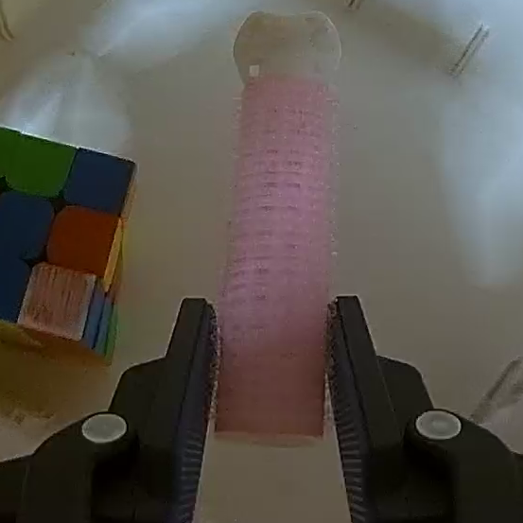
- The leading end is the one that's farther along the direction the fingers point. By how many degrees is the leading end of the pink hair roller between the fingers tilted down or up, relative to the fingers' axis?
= 45 degrees up
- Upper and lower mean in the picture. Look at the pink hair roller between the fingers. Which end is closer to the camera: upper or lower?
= lower
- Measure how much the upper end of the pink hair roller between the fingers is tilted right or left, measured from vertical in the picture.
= 3 degrees right
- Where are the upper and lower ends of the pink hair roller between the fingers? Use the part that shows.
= (292, 11) and (267, 442)
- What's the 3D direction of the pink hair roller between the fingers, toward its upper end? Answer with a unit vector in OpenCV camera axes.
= [0.07, -0.93, 0.36]
